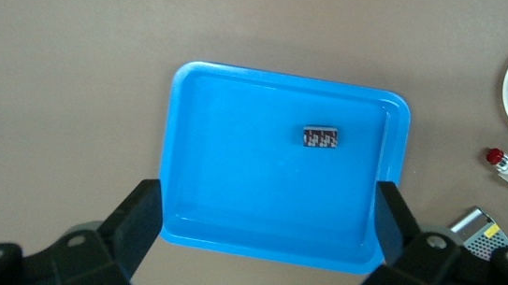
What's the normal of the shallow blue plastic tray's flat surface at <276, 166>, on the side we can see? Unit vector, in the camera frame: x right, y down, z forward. [-0.10, 0.25, -0.96]
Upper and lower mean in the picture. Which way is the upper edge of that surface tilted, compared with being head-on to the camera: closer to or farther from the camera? closer to the camera
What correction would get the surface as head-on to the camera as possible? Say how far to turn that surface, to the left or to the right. turn it to the right by 2°
